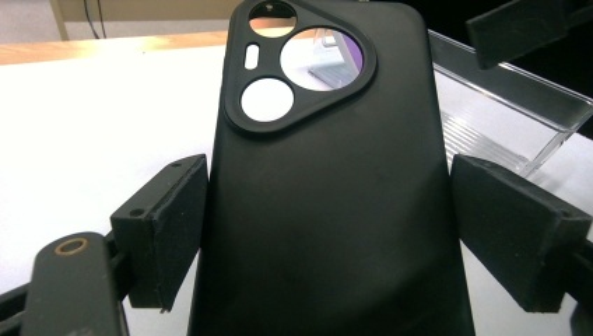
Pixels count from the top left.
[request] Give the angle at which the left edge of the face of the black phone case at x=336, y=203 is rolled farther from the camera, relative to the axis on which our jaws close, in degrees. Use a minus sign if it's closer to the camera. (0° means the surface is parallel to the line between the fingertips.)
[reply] 3
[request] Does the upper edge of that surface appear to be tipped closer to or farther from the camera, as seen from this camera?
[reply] Farther from the camera
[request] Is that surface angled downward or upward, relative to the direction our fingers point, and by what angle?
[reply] Upward by 36 degrees
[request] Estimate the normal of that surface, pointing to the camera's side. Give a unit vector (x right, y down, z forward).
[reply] x=-0.04, y=-0.31, z=-0.95
